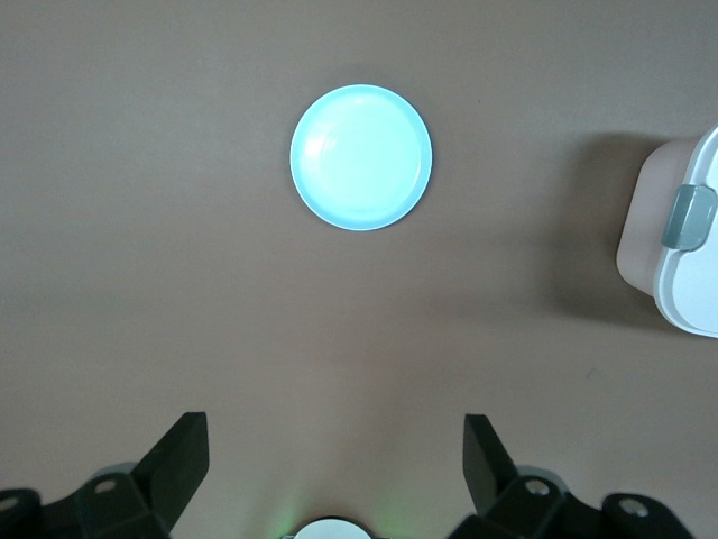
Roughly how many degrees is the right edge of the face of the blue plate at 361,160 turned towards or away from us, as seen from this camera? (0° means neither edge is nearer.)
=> towards by 3 degrees
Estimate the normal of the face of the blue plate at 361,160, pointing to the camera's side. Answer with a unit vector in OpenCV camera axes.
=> [-0.05, 0.23, -0.97]
